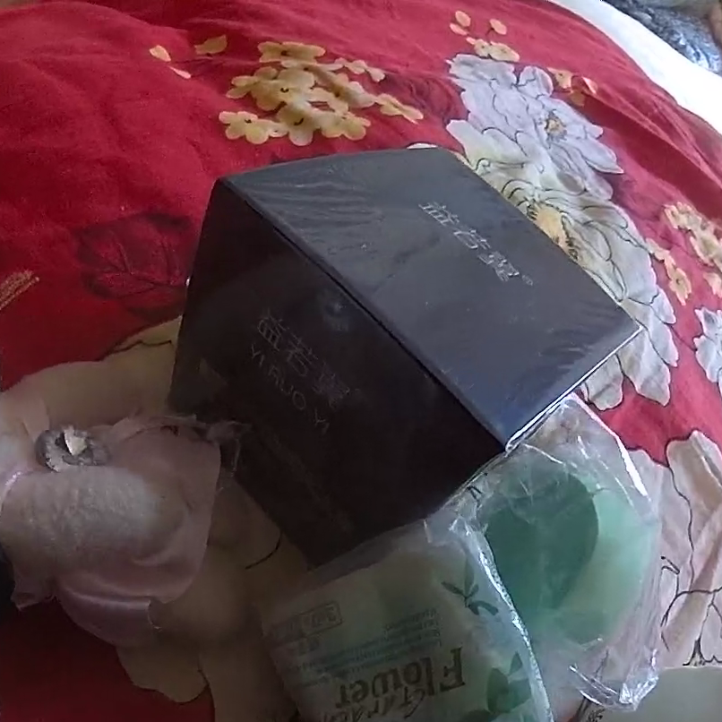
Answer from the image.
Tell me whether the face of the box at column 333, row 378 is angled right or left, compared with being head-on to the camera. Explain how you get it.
Normal (right, down, forward): x=-0.61, y=0.27, z=-0.74
Result: Left
